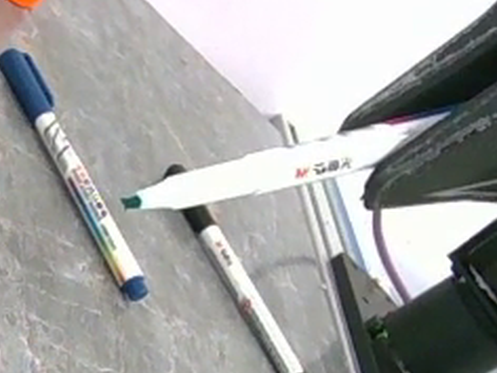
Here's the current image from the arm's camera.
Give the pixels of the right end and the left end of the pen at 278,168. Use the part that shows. 449,125 and 124,208
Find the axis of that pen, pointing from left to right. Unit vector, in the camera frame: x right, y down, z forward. x=0.90, y=-0.22, z=0.38
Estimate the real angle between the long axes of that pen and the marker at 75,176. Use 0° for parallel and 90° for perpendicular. 83 deg
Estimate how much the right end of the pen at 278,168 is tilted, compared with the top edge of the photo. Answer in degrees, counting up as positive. 14
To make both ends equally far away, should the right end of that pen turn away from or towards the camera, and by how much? turn it towards the camera by 25 deg
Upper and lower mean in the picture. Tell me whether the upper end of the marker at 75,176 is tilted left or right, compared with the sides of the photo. left
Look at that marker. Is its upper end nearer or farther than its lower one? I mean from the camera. farther
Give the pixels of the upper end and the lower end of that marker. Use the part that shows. 8,49 and 141,299
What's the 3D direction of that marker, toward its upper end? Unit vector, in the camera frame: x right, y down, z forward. x=-0.48, y=-0.79, z=0.39
